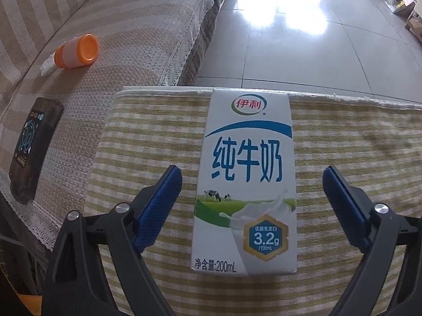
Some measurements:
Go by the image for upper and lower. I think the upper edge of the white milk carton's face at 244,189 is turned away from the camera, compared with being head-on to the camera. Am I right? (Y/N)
Y
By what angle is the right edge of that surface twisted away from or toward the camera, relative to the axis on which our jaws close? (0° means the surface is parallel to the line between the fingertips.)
away from the camera by 3 degrees
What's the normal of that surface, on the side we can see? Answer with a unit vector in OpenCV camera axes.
(-0.12, -0.34, -0.93)
